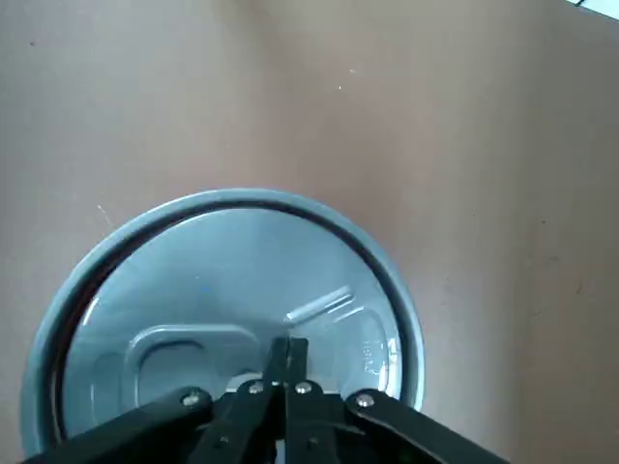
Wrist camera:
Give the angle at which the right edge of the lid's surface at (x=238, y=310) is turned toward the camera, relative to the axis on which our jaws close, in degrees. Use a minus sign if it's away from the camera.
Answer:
-15
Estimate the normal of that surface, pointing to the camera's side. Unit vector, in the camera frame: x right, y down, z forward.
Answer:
(0.23, -0.09, -0.97)
